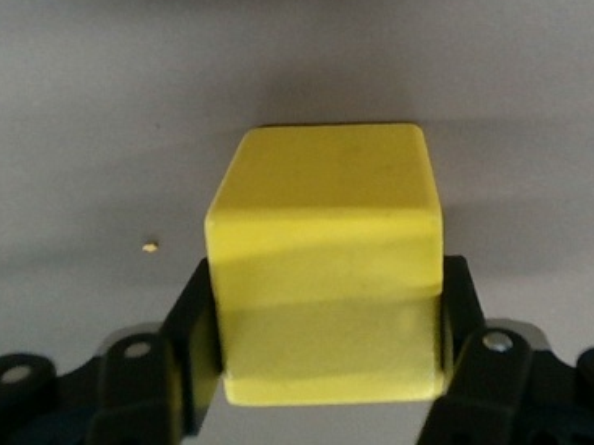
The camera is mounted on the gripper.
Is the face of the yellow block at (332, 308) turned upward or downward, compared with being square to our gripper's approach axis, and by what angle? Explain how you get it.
Normal (right, down, forward): [-0.10, 0.46, -0.88]
Fingers: [0.11, -0.36, 0.93]
Result: 6° down

